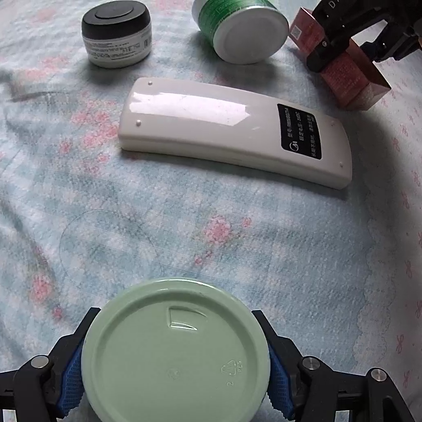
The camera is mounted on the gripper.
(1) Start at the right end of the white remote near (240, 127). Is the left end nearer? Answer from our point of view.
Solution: Yes
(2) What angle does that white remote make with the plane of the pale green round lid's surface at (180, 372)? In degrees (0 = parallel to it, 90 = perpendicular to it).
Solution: 2°
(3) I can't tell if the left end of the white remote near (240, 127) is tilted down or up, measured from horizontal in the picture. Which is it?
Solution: Up
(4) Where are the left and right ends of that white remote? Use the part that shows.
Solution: (120, 112) and (355, 162)
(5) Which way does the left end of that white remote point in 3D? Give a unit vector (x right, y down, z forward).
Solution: x=-0.98, y=-0.15, z=-0.11
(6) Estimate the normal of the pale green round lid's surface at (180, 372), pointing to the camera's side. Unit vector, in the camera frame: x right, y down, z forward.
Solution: x=0.13, y=-0.48, z=-0.87
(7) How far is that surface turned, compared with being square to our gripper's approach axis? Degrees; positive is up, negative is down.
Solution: 35
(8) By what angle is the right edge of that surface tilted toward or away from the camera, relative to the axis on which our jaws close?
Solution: 0°
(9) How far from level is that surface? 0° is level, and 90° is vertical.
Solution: 9°
